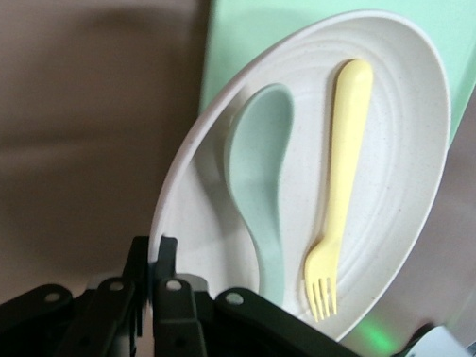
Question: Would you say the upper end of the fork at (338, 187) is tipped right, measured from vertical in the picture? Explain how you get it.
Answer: Ends: upper (361, 59); lower (314, 320)
Result: yes

